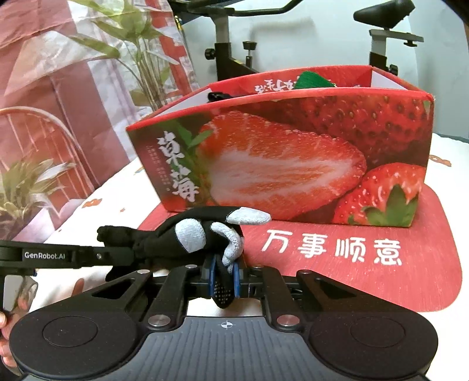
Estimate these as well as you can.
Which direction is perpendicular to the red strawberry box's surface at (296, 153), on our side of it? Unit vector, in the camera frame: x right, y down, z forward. [-0.37, 0.59, -0.72]
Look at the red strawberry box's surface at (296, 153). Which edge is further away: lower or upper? lower
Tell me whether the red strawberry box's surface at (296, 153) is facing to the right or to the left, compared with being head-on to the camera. left
